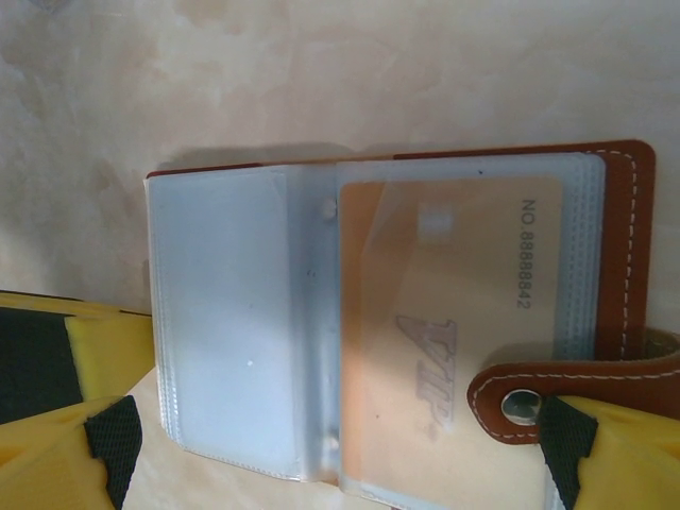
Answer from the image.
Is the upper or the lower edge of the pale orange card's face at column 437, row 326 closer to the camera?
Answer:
Upper
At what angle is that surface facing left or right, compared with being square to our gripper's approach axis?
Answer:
28° left
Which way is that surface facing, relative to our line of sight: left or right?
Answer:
Left
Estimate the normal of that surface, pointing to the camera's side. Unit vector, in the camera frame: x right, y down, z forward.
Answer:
(-0.45, 0.11, -0.89)
